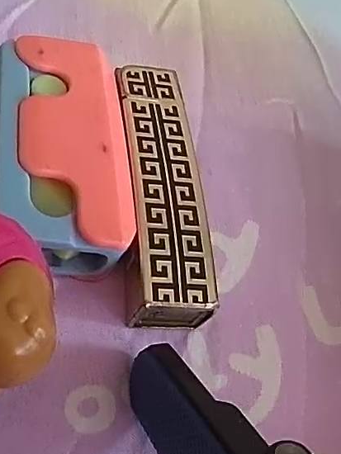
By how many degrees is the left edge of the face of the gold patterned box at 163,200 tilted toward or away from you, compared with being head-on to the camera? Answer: 22° toward me.
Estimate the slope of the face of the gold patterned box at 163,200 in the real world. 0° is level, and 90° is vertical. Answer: 3°.
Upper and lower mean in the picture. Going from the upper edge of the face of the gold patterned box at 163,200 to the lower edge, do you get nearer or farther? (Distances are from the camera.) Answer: Nearer.
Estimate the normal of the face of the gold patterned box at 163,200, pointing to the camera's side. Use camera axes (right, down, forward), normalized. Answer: (0.33, -0.50, -0.80)
